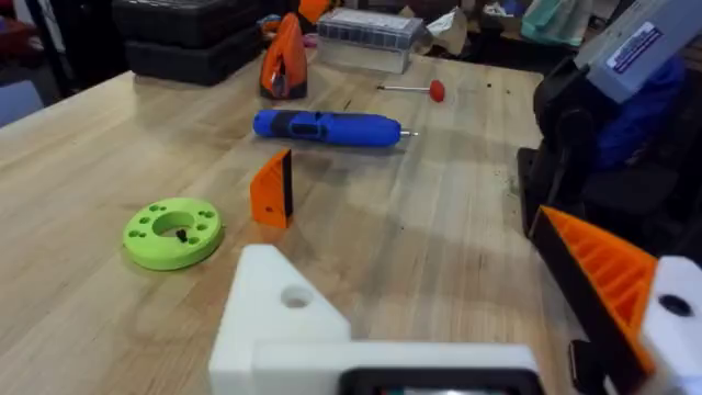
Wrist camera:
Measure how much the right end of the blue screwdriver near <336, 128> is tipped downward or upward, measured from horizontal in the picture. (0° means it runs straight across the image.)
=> down by 4°
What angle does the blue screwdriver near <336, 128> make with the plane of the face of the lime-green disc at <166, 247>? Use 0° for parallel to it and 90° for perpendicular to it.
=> 2°
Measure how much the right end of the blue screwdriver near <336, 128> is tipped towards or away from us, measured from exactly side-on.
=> towards by 7°
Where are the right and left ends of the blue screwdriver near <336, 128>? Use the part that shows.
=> <417, 134> and <253, 122>
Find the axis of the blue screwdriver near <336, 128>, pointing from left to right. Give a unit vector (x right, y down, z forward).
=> x=0.99, y=0.09, z=-0.07
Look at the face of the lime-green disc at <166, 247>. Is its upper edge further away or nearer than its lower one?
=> further away
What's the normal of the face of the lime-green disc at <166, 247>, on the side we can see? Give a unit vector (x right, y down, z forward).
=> x=0.06, y=-0.79, z=-0.61
